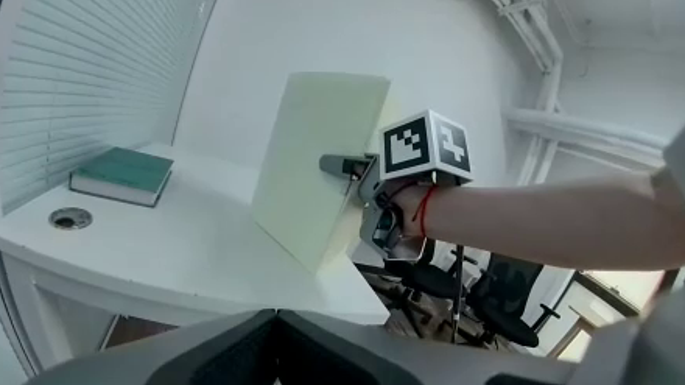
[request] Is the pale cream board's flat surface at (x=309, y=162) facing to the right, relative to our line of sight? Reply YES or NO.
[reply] NO
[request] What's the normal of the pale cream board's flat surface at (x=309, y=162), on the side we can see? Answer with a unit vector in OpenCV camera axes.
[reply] [-0.56, -0.07, -0.82]
